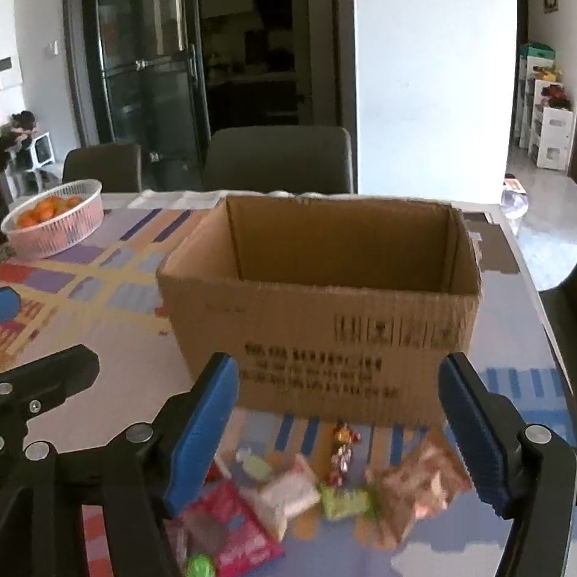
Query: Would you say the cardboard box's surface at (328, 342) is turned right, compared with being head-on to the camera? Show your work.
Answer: Normal (right, down, forward): (-0.27, 0.60, -0.75)
Result: no
